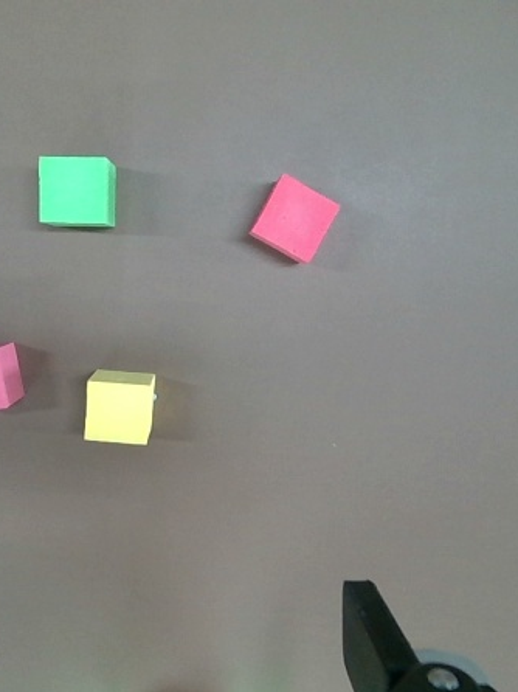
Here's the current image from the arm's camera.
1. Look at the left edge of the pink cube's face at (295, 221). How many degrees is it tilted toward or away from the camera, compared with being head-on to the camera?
7 degrees toward the camera
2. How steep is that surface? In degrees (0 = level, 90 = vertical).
1 degree
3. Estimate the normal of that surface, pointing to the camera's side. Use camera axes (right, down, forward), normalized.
(0.07, 0.13, -0.99)
